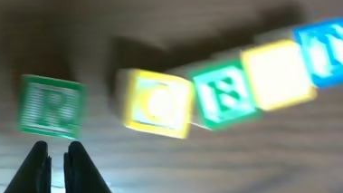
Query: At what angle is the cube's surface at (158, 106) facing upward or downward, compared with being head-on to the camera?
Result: down by 5 degrees
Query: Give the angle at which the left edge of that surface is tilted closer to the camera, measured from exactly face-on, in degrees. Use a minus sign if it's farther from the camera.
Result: 21
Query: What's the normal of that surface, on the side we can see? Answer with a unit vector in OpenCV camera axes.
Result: (0.40, 0.05, -0.92)
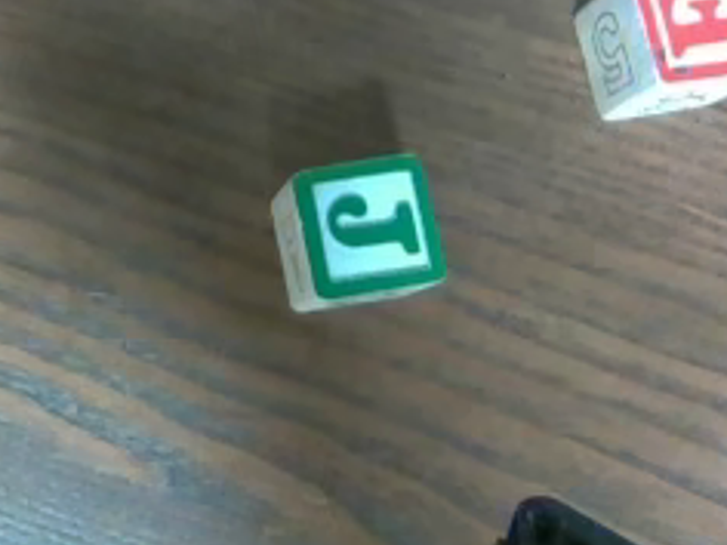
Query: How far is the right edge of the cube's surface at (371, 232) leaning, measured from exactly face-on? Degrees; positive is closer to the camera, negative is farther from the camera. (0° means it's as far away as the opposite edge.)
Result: -14
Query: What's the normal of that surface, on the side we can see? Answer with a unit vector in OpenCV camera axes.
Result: (0.23, -0.12, -0.97)
